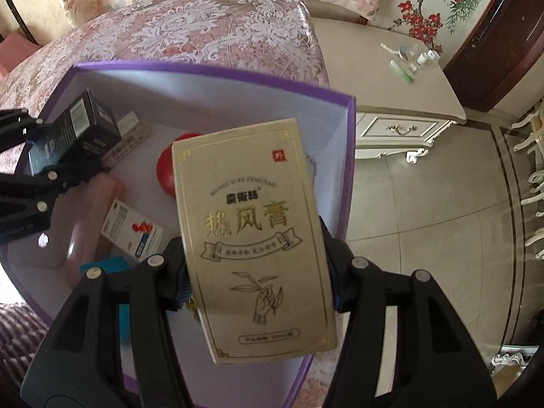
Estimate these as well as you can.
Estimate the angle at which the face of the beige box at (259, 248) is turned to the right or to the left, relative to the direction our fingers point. Left by 1°
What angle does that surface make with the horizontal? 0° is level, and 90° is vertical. 9°
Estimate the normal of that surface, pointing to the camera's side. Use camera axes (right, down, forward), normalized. (0.05, -0.05, -1.00)
